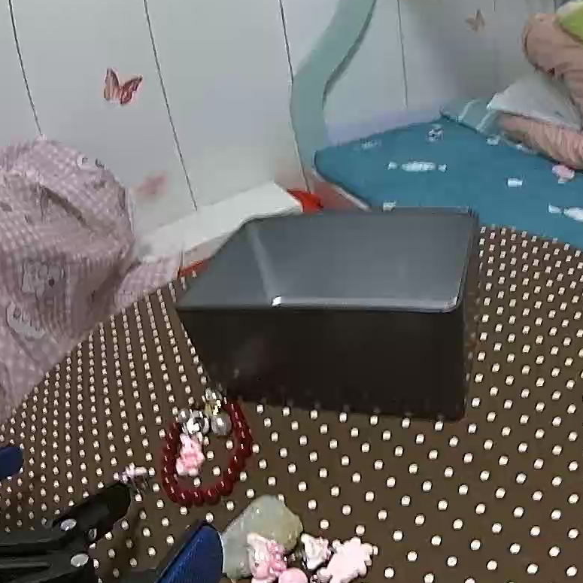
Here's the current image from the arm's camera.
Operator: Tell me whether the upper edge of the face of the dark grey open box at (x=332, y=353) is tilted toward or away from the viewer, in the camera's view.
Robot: Toward.
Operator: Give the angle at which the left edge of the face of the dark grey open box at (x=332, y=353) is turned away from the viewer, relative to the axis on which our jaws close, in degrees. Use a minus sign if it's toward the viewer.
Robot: 11
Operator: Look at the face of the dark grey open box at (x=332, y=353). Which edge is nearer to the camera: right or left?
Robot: Right.
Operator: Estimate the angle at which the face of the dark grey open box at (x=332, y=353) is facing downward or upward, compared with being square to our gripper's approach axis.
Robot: 34° down.
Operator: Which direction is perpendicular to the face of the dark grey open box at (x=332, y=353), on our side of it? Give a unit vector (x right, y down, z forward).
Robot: (-0.36, 0.58, -0.73)
